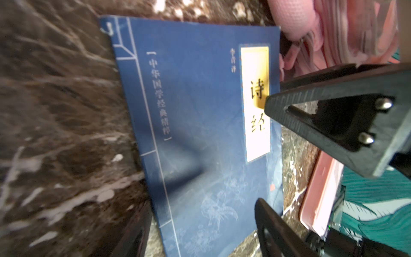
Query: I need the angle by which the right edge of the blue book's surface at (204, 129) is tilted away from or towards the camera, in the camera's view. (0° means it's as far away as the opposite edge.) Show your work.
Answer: Normal (right, down, forward): (0.52, 0.16, -0.84)
Result: 31° away
